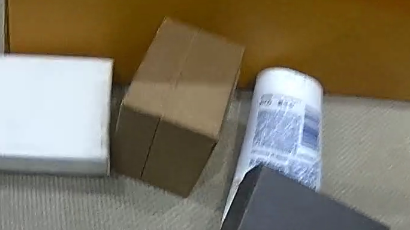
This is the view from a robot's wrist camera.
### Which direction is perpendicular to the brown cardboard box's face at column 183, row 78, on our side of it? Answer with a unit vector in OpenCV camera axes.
(0.28, -0.57, -0.77)

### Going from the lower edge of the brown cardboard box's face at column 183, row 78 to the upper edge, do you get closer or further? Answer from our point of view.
further

